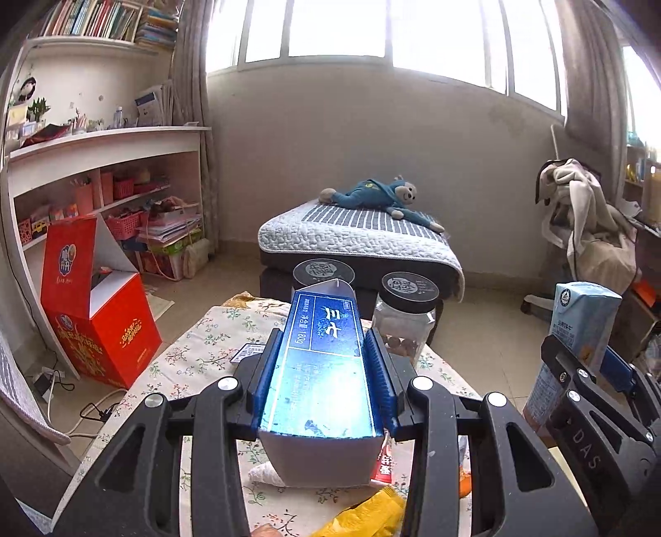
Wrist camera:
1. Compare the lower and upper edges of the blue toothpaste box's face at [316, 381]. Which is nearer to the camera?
Lower
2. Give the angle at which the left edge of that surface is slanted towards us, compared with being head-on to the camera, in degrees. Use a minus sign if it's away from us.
6
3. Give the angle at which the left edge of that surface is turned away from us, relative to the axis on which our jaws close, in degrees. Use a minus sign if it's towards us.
-5
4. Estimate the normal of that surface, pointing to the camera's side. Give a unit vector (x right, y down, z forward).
(0.10, -0.94, -0.33)
